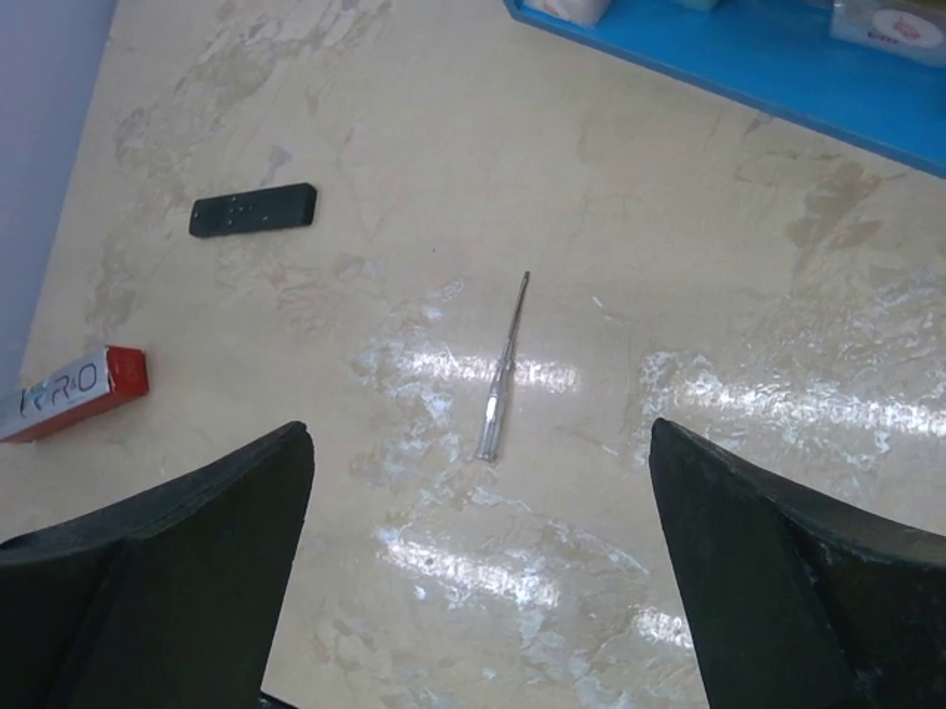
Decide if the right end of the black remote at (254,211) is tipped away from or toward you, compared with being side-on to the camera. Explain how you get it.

Ends: right (319,201); left (186,222)
Axis, left to right (right, down, forward): x=0.90, y=-0.01, z=-0.44
Result: Toward.

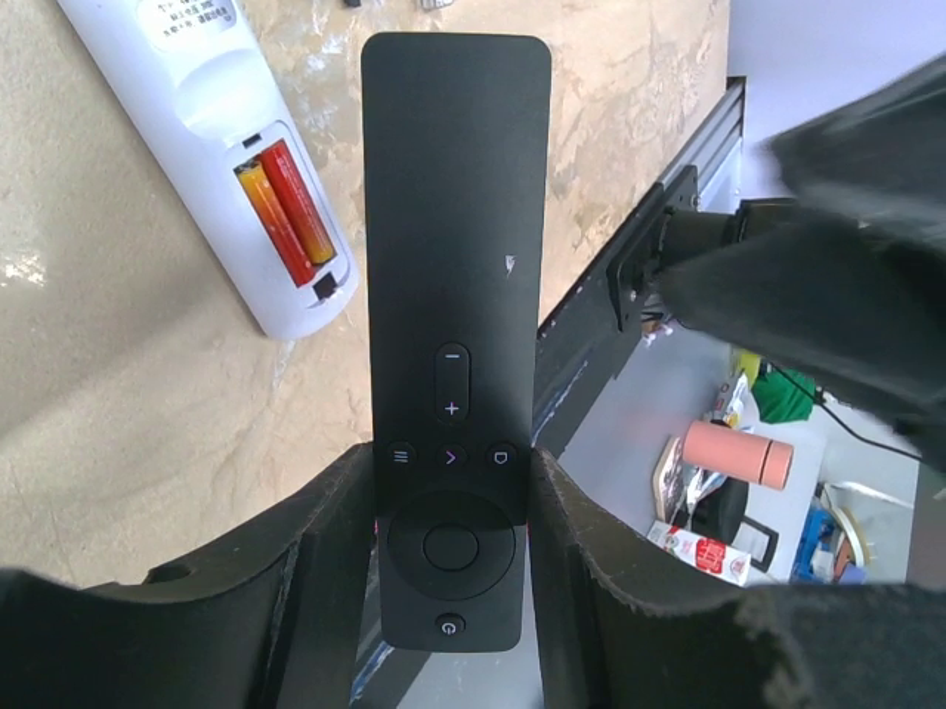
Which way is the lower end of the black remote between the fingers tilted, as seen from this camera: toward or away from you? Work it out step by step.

Ends: lower (444,651); upper (457,34)
Axis, upper to lower (right, down, forward): x=-0.03, y=0.96, z=0.28
Result: Away.

